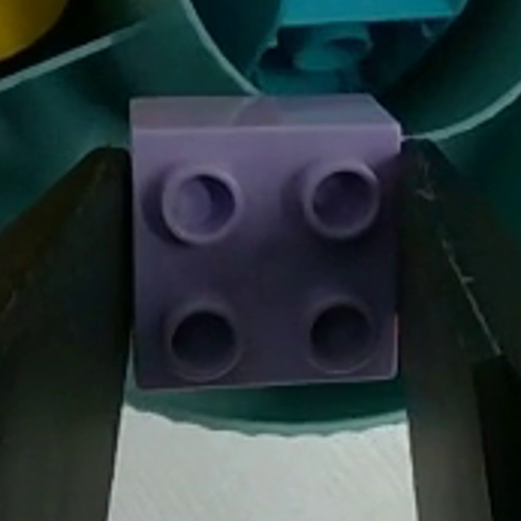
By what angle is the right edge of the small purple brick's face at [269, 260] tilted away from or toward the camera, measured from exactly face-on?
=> away from the camera by 7 degrees
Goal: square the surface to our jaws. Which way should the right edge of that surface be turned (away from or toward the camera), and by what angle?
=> turn it toward the camera by 9 degrees
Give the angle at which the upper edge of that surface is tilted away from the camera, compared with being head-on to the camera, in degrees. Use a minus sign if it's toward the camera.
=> -14
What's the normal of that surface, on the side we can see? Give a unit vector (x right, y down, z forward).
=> [0.11, 0.24, -0.97]
